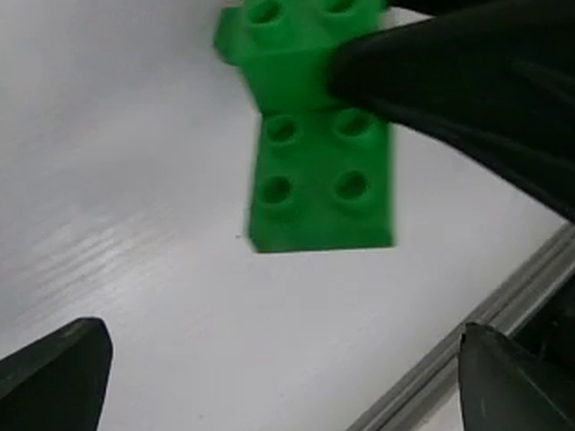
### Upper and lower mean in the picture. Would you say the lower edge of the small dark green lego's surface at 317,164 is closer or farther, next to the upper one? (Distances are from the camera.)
closer

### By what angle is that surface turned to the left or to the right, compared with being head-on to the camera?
10° left

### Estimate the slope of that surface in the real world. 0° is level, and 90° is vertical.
64°

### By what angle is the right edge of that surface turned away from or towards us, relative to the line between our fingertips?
10° towards

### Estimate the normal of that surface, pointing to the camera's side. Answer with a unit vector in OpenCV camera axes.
(-0.18, -0.43, -0.88)

